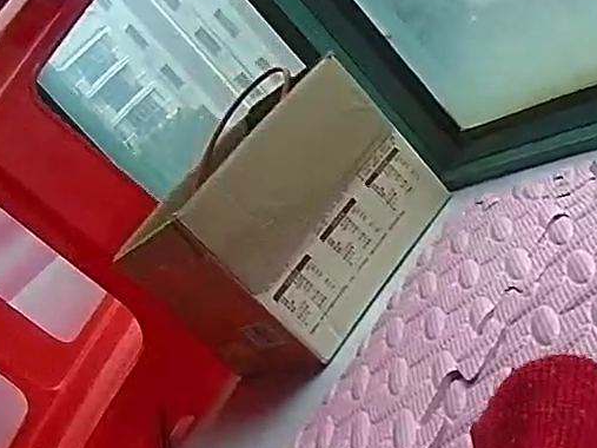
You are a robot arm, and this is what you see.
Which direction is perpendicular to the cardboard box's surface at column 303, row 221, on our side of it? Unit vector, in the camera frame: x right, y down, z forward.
x=0.45, y=-0.18, z=-0.87

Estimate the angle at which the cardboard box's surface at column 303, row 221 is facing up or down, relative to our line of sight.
12° up

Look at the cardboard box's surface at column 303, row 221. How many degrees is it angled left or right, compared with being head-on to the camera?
28° right

